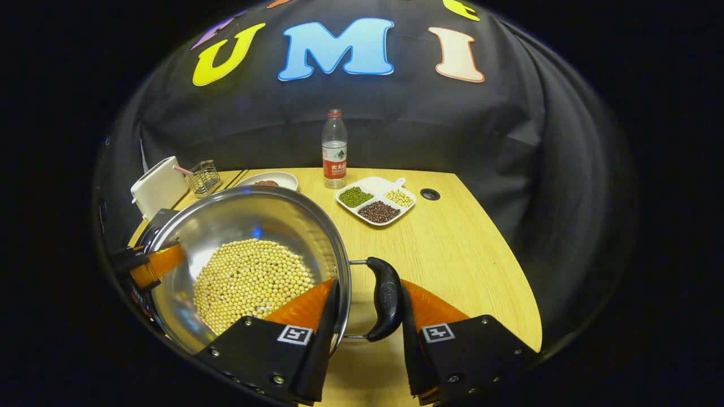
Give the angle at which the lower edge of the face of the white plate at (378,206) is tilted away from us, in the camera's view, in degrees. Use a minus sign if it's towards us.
-48
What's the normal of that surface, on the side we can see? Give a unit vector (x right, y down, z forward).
(0.01, -0.76, -0.65)
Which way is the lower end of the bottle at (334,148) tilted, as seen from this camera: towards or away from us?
away from us
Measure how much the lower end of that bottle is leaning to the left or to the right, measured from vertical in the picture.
0 degrees
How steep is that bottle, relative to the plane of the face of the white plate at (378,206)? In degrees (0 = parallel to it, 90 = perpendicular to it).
77 degrees
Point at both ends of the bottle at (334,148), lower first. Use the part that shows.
(335,188) and (335,109)
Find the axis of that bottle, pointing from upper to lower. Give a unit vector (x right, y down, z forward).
(-0.04, 0.88, 0.47)
